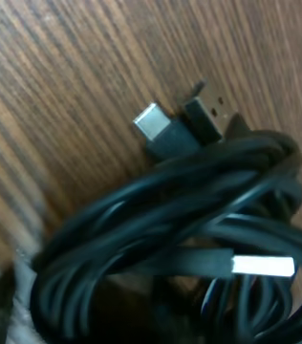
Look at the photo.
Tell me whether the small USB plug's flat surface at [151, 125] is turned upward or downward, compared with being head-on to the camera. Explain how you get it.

Normal (right, down, forward): x=0.19, y=0.36, z=-0.91
Result: down

